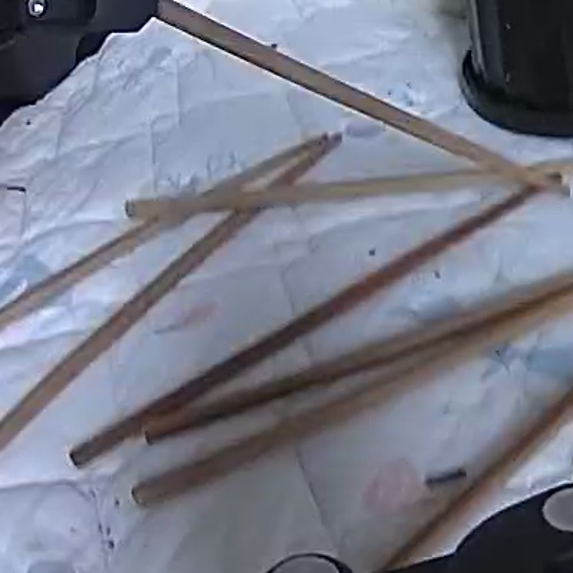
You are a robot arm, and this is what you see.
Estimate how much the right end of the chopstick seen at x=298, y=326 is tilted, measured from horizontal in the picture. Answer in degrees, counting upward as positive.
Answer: 30
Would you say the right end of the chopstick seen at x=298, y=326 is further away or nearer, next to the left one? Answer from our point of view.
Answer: Further away
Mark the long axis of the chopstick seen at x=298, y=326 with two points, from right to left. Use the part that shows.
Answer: x=530, y=191 and x=71, y=460
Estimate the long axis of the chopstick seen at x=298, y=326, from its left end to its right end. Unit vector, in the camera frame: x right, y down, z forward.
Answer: (0.86, -0.48, 0.19)
